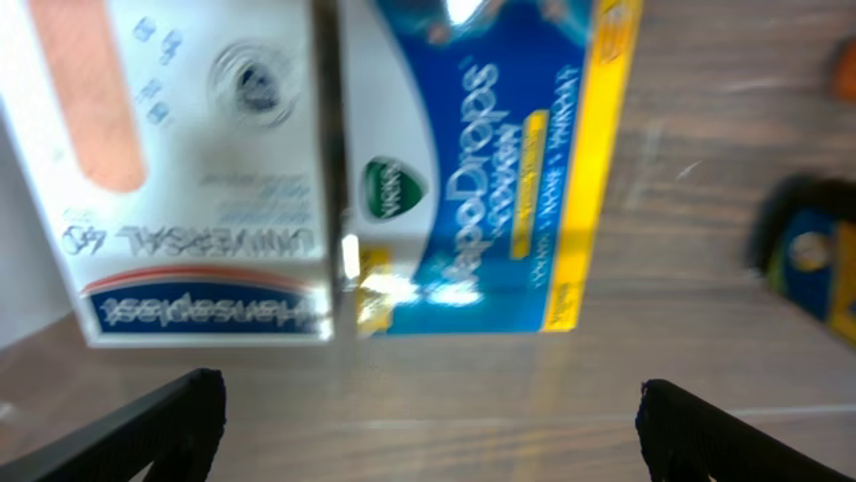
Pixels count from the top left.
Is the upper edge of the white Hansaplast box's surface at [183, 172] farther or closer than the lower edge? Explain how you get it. Normal (right, down, forward): [0.07, 0.44, -0.89]
Result: closer
